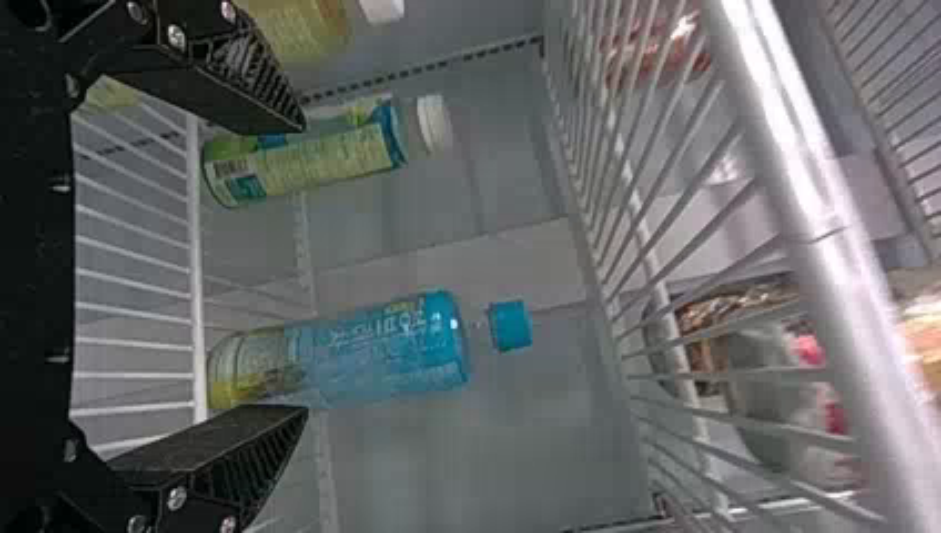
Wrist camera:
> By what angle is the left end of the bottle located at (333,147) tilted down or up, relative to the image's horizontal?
Down by 15 degrees
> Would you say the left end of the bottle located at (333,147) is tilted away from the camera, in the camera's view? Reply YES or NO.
YES
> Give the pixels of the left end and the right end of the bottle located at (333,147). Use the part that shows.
(206,182) and (449,116)
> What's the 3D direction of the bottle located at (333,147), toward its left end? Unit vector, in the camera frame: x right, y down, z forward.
x=-0.97, y=0.24, z=0.08
